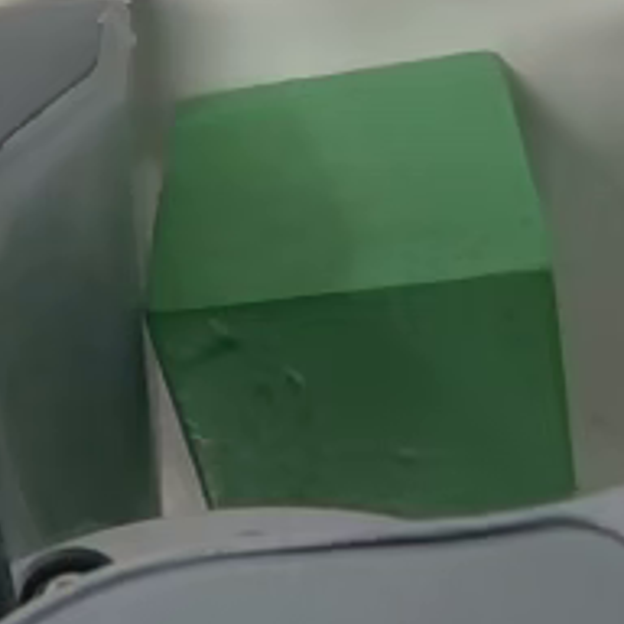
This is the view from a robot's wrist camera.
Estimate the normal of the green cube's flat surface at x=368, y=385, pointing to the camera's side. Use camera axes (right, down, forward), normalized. x=-0.01, y=0.58, z=-0.81
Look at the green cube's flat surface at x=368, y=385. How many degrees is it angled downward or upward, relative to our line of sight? 39° down.
